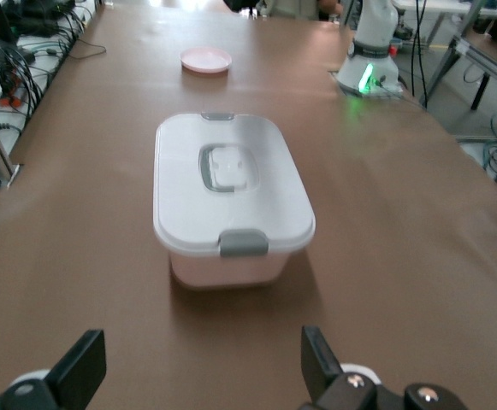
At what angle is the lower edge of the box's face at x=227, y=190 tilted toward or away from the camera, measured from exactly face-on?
Toward the camera by 46 degrees.

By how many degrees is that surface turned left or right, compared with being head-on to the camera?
Right by 8 degrees.

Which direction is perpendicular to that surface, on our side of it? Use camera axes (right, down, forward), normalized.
x=0.15, y=-0.68, z=-0.72

